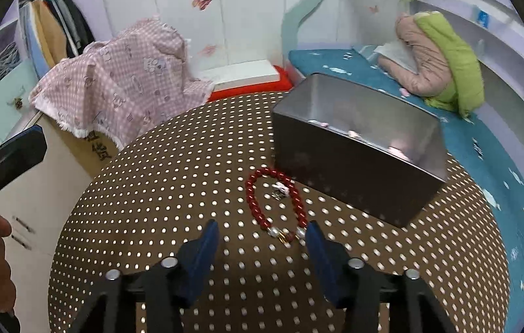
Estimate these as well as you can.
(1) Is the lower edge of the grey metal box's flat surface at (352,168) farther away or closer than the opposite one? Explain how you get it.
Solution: Normal (right, down, forward): x=-0.55, y=0.65, z=-0.52
Result: Farther away.
